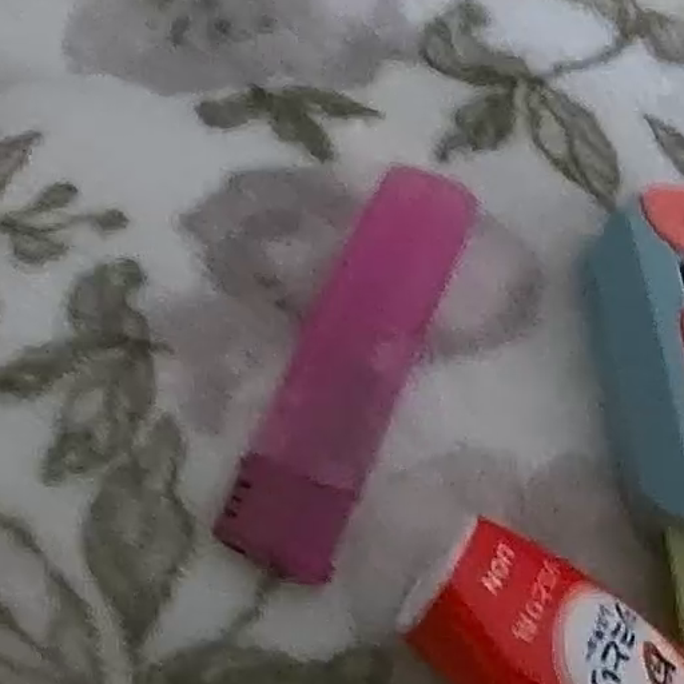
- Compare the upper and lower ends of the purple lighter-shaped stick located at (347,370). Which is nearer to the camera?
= the lower end
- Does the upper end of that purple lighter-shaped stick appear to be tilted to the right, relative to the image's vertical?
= yes
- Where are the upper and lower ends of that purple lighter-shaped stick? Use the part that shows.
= (430,170) and (268,573)
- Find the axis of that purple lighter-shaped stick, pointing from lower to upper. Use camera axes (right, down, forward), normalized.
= x=0.34, y=-0.83, z=0.45
